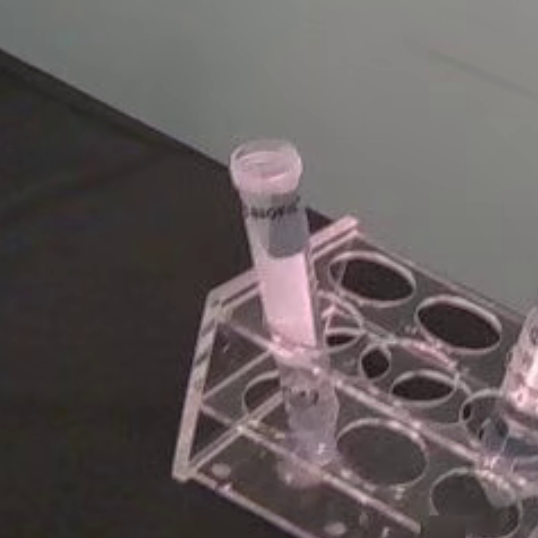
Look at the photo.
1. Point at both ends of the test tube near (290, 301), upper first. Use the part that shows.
(261, 140) and (319, 463)
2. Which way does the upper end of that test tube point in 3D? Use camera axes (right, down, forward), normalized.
x=-0.16, y=-0.86, z=-0.49
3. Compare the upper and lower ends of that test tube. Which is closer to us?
Upper
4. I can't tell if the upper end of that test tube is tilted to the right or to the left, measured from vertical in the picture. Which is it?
Left
